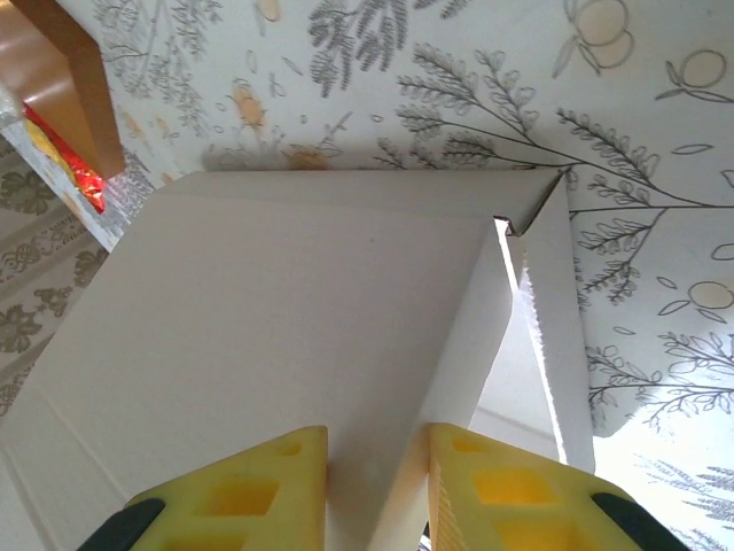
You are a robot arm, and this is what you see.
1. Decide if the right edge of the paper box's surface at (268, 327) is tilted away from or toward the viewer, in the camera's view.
toward the viewer
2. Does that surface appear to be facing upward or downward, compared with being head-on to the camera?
upward
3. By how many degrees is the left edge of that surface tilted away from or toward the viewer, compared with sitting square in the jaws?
32° away from the viewer
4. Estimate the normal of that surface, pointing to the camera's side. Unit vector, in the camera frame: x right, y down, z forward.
[-0.55, -0.42, -0.72]
